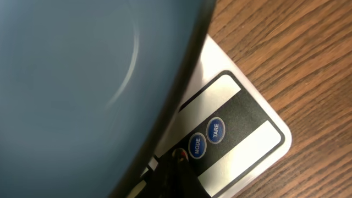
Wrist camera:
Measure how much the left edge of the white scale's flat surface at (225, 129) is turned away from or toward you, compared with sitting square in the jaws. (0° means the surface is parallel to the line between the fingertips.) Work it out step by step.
Normal (right, down, forward): [-0.06, 0.02, -1.00]
Line between the fingertips: [1.00, 0.01, 0.00]
Result: 3 degrees away.

